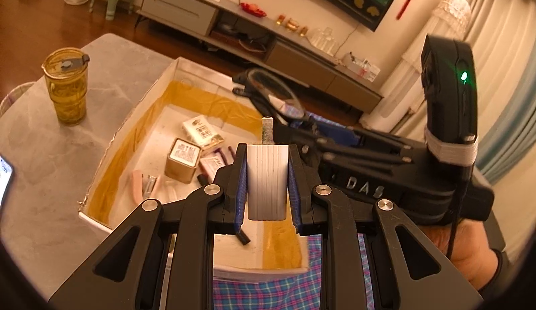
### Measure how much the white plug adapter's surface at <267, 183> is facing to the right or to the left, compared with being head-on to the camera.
to the left by 1 degree

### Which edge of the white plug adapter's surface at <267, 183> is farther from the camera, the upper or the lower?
the lower edge

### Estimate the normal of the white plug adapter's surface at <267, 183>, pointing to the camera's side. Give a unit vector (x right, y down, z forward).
x=-0.01, y=0.17, z=-0.98

